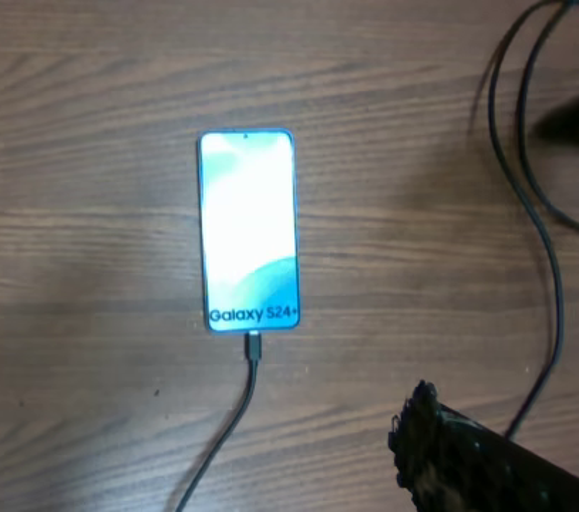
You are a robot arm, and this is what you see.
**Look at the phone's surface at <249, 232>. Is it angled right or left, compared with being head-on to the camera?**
right

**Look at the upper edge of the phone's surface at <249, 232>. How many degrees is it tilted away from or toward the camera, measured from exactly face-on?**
3 degrees away from the camera

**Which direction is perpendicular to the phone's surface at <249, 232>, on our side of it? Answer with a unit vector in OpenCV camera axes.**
[0.28, 0.00, -0.96]

